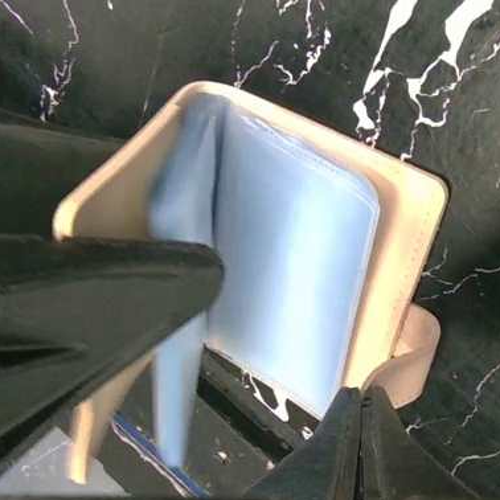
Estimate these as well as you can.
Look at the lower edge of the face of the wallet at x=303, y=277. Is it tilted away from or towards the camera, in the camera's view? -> Away.
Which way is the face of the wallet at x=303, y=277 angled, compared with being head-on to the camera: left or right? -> Left.
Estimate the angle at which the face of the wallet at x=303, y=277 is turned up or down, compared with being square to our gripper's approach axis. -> Up by 17°.
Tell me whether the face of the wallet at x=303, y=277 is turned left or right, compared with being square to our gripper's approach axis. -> Left.
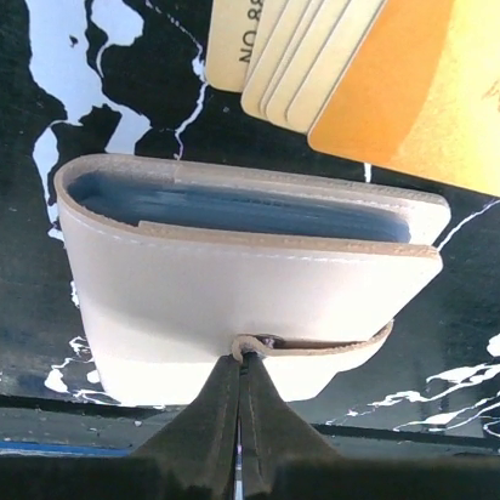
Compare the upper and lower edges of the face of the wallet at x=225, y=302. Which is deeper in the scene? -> Lower.
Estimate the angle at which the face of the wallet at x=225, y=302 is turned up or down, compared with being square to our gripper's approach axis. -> Down by 10°.
